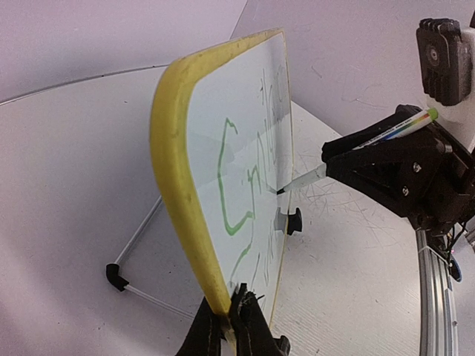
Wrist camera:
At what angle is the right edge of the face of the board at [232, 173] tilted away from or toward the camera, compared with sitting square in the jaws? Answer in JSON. {"direction": "away", "degrees": 72}
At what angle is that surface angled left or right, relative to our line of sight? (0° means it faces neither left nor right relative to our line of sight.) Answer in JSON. {"direction": "right", "degrees": 72}
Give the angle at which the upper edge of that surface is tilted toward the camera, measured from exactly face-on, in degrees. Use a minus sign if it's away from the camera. 4
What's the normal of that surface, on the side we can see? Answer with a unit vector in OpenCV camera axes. x=0.96, y=0.02, z=-0.28
